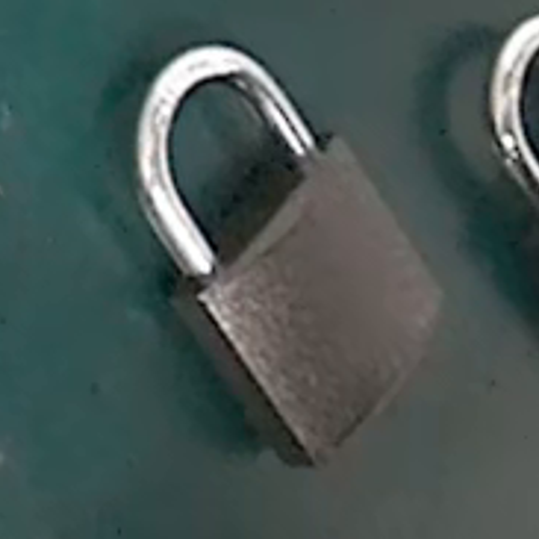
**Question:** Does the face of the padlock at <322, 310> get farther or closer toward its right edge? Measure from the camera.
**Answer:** Farther

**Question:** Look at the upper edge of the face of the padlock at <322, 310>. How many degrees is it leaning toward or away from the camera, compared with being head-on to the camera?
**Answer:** Toward by 5 degrees

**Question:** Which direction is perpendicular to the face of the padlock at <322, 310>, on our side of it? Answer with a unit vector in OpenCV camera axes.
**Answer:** [0.62, 0.06, -0.78]

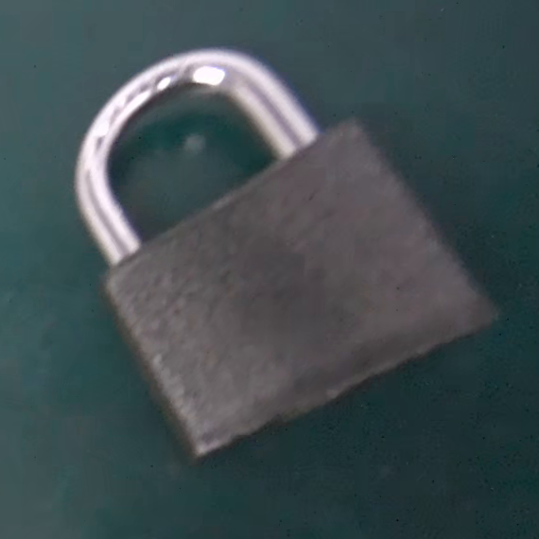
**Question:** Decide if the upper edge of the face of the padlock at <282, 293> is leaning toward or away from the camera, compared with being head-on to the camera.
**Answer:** Away

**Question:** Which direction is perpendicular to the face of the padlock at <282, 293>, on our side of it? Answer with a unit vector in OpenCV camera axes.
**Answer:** [0.10, -0.32, -0.94]

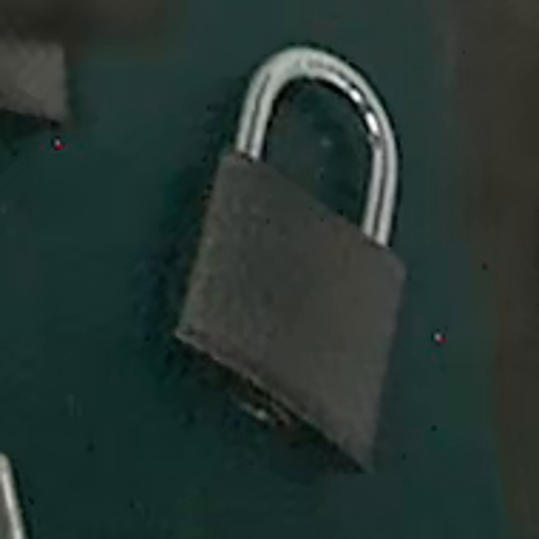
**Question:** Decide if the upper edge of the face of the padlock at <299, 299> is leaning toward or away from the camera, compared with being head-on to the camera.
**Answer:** Away

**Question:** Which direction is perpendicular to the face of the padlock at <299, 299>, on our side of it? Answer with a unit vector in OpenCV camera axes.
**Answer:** [0.44, -0.18, -0.88]

